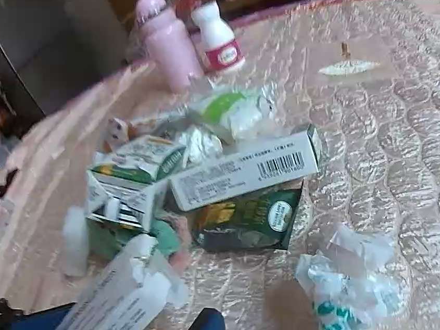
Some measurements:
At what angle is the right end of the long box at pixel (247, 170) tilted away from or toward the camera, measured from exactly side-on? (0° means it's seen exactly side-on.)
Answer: 19° toward the camera
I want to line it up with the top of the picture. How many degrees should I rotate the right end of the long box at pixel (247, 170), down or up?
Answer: turn it 17° down
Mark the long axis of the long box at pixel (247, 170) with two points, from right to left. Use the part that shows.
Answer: (322, 148) and (173, 195)
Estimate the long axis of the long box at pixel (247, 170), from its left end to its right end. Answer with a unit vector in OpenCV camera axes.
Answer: x=0.88, y=-0.29, z=-0.38
